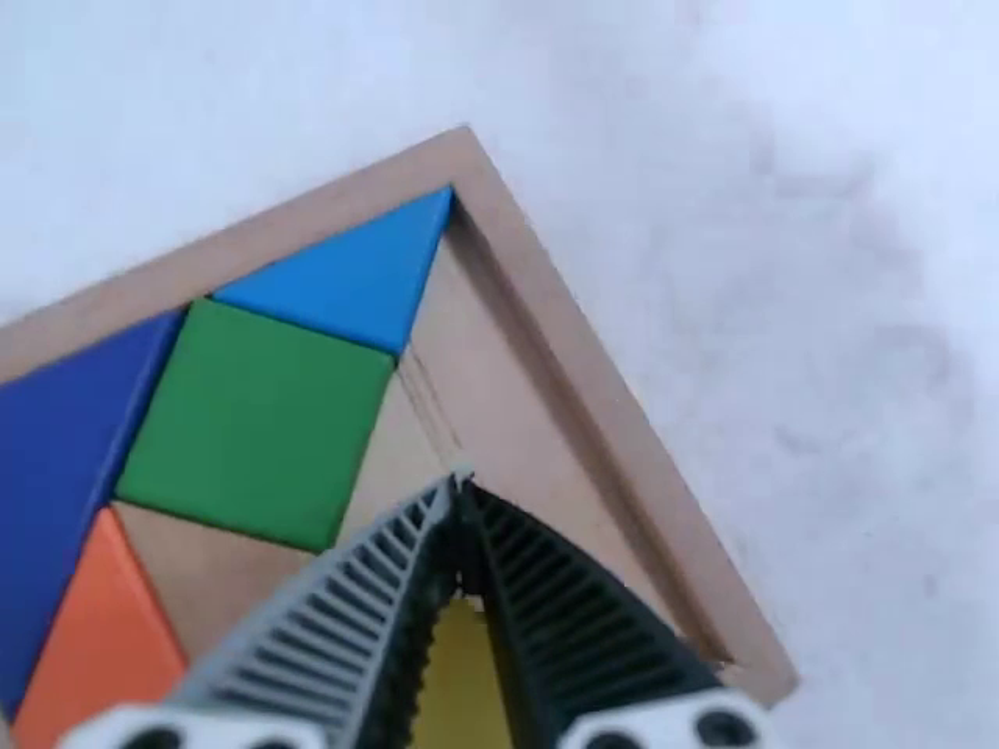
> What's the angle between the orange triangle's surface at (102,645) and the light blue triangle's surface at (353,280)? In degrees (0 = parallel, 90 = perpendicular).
1°
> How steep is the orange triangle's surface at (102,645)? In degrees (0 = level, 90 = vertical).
0°
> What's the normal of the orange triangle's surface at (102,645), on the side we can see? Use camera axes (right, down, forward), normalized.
[0.12, -0.26, -0.96]
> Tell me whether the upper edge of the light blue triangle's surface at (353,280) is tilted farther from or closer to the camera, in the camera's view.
farther
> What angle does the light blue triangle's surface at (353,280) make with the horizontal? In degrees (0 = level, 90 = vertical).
1°
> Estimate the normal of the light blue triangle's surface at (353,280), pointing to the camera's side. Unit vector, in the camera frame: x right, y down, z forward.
[0.10, -0.26, -0.96]
